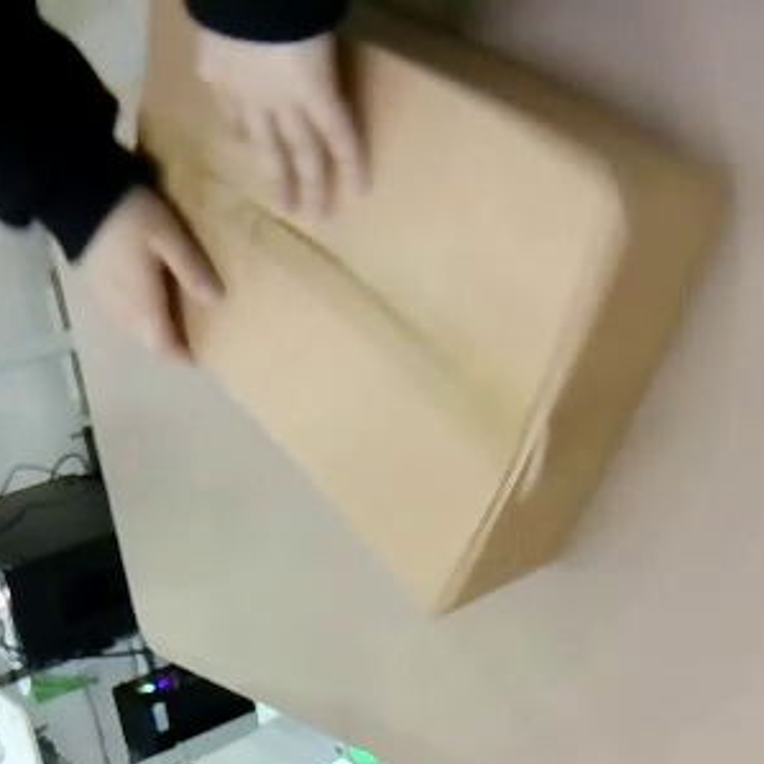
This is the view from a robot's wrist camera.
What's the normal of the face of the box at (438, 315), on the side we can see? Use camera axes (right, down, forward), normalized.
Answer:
x=-0.69, y=0.19, z=-0.70
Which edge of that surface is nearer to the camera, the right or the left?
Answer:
Right
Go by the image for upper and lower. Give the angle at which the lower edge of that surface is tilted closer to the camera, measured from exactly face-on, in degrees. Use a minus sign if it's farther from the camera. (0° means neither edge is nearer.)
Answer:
-10
